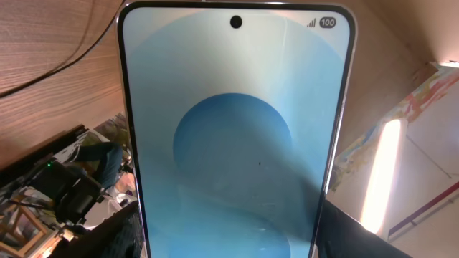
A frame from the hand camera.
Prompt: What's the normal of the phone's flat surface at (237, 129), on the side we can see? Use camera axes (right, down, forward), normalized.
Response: [-0.01, 0.32, -0.95]

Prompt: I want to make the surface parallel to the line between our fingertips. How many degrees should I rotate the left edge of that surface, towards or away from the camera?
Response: 0 degrees

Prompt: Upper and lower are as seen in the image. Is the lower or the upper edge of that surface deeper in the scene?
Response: lower

